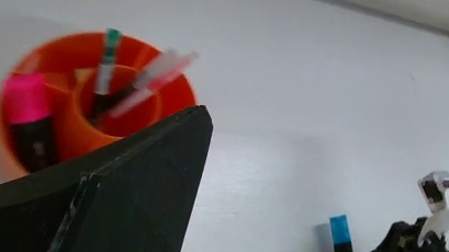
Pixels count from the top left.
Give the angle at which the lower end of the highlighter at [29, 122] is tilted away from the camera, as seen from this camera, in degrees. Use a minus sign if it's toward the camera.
22

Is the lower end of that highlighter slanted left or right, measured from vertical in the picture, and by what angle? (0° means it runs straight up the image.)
11° right

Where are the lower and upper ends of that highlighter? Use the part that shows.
[39, 170] and [20, 75]

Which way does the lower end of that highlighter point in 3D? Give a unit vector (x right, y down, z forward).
(0.05, 0.90, 0.43)

